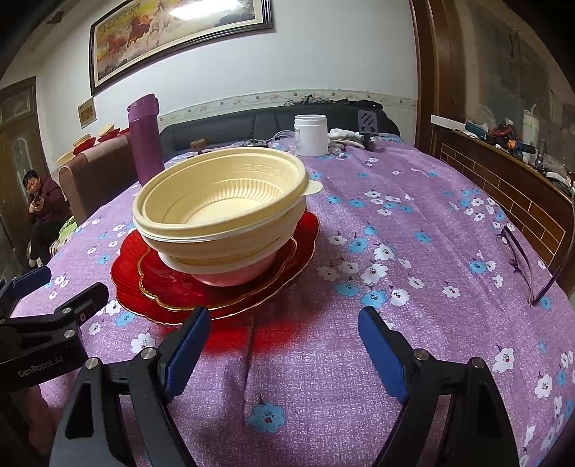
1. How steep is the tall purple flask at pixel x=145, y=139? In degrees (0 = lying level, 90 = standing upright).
82 degrees
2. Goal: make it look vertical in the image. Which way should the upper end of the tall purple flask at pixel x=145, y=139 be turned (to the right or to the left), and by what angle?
turn it 7 degrees right
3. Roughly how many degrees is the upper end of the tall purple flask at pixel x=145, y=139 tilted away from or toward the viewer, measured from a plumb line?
6 degrees away
